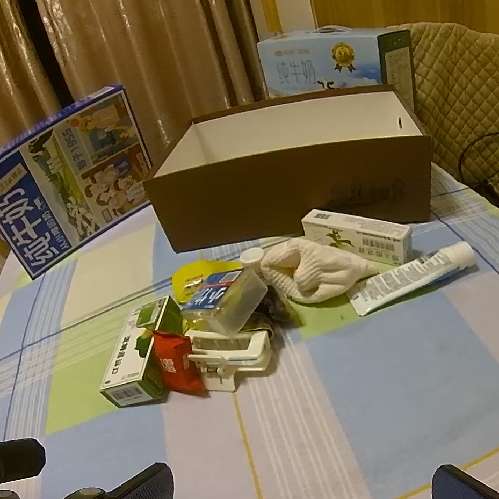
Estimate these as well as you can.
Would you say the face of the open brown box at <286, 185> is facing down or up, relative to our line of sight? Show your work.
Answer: Normal (right, down, forward): [-0.11, 0.61, -0.78]
Result: Down
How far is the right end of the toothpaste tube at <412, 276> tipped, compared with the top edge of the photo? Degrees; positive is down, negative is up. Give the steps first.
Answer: Ends: right <474, 250>; left <350, 304>
Result: -24
